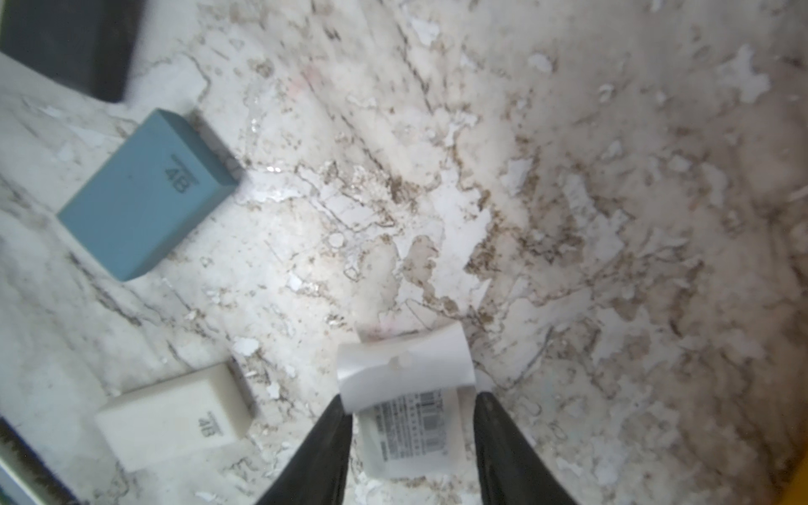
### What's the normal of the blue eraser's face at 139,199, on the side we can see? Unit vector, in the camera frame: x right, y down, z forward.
[0.00, 0.24, -0.97]

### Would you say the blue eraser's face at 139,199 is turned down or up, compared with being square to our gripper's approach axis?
up

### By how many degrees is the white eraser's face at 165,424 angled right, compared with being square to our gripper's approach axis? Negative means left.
0

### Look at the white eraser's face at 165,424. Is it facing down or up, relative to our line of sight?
down

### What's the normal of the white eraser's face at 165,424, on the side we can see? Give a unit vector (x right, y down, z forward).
[-0.01, 0.21, -0.98]

